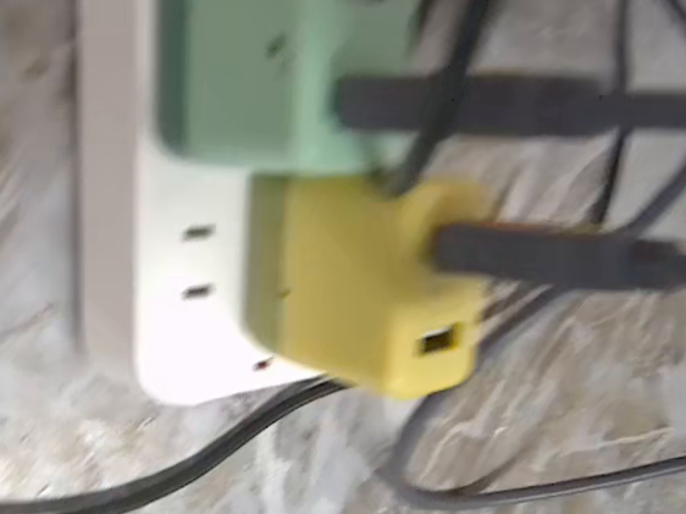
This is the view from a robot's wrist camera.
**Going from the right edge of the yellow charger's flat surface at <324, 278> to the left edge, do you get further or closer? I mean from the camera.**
Further

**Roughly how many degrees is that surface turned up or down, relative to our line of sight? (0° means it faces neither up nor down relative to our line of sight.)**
9 degrees down

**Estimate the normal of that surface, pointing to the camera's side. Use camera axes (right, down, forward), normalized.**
(-0.67, 0.09, -0.74)

